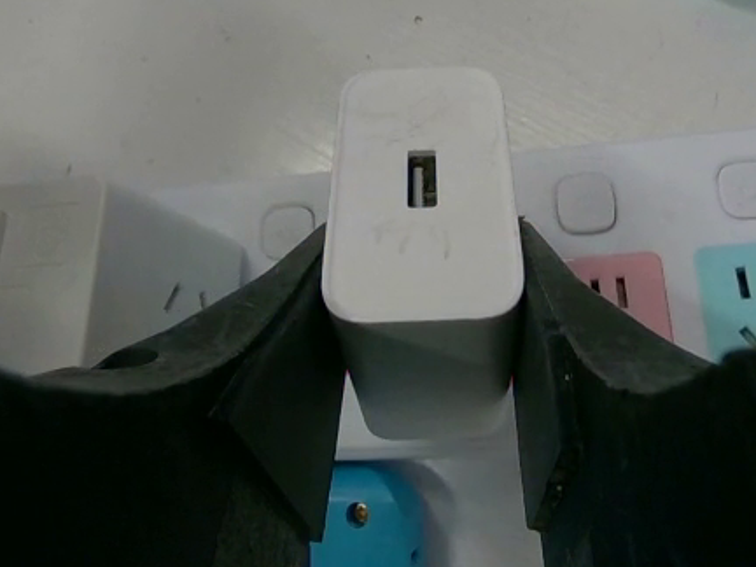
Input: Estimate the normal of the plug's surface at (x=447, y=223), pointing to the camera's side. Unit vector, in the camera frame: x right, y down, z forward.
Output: [-0.13, -0.46, -0.88]
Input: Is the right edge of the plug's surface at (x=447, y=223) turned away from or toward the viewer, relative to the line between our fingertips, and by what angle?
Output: 2 degrees toward the viewer
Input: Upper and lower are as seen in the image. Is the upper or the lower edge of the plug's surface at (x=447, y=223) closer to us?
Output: the lower edge
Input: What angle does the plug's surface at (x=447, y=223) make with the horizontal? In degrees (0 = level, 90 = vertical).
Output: 17 degrees
